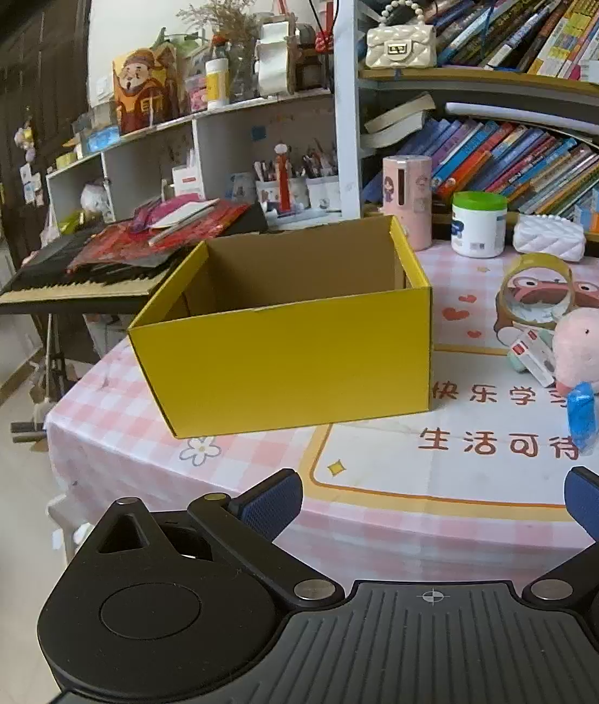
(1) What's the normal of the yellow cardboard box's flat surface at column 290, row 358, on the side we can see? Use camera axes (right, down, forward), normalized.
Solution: [-0.06, 0.56, -0.83]
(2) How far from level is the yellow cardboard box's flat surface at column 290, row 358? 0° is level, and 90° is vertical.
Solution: 90 degrees
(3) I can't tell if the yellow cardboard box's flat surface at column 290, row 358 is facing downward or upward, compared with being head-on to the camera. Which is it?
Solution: down
